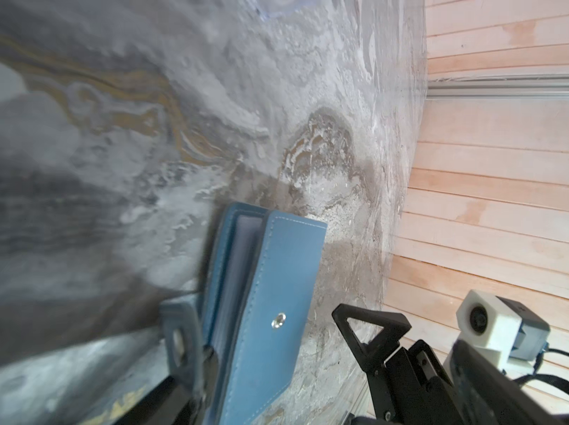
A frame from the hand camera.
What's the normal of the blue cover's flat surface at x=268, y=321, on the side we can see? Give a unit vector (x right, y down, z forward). [0.81, 0.19, -0.56]
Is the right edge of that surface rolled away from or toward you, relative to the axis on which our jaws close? Away
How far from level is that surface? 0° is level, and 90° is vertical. 2°
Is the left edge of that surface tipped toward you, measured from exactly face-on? Yes
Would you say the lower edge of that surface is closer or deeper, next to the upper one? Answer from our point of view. Deeper
